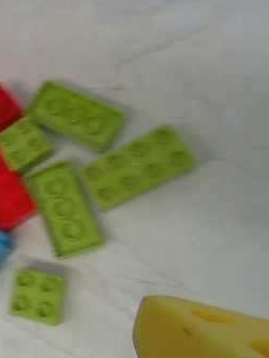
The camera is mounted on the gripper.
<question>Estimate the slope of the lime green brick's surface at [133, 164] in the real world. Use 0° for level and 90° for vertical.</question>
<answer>2 degrees</answer>
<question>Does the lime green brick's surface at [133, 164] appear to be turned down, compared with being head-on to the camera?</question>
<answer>No</answer>
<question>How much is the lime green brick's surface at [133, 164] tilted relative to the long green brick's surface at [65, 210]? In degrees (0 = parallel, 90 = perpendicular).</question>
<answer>3 degrees</answer>
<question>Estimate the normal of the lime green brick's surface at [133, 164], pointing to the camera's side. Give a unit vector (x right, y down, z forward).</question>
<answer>(-0.05, -0.24, -0.97)</answer>
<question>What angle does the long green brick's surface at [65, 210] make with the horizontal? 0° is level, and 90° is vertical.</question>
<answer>2 degrees</answer>
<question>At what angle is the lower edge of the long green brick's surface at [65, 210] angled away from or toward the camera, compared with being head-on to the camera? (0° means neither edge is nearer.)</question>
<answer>7 degrees toward</answer>
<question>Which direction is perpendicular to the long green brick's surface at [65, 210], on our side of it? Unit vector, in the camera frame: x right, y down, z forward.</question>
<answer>(-0.05, -0.19, -0.98)</answer>
